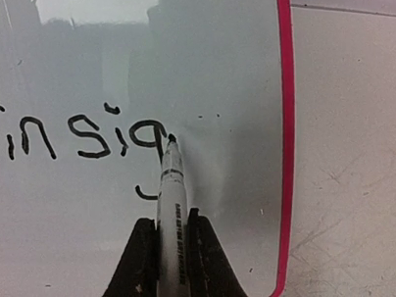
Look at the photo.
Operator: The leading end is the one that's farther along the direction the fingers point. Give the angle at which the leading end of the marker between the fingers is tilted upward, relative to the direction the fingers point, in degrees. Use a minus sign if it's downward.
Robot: -15
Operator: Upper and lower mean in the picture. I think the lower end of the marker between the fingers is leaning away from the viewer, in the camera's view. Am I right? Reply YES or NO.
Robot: NO
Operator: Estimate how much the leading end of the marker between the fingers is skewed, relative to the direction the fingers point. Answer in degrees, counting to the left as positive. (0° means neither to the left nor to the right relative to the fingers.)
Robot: -1
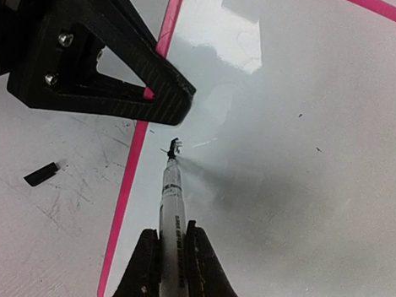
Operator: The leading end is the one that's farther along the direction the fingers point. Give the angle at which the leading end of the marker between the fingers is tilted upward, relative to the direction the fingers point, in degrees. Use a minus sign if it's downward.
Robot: -9
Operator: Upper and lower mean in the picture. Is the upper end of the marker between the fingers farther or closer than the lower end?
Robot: Farther
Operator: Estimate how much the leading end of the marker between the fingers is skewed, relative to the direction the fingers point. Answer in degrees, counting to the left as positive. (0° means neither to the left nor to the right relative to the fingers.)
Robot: 0
